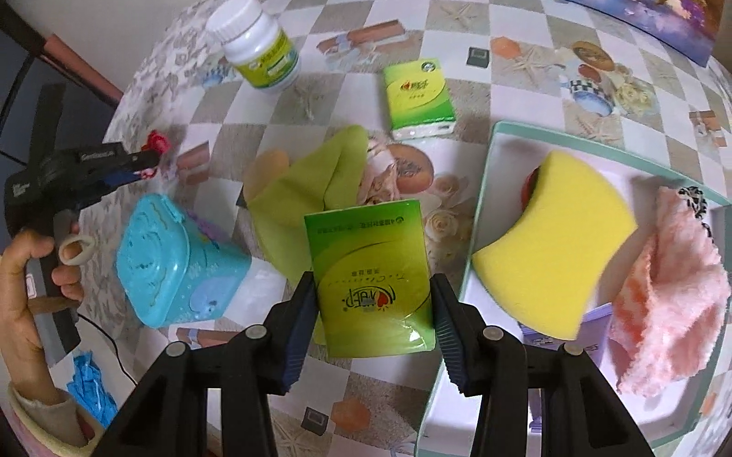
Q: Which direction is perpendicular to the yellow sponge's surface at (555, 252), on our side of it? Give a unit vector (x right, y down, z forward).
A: x=-0.33, y=0.04, z=-0.94
